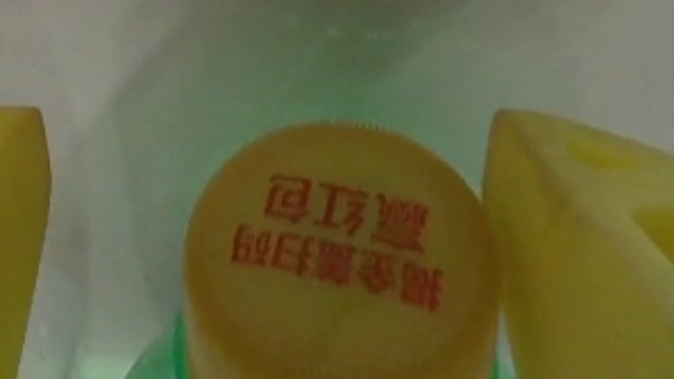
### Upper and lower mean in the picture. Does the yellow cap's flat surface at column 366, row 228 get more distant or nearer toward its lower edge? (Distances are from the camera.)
nearer

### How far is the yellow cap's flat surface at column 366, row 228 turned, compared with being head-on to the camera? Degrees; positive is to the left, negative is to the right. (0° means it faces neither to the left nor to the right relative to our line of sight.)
-2

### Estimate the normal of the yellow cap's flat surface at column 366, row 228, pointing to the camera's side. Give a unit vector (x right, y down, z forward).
(0.01, -0.35, -0.94)

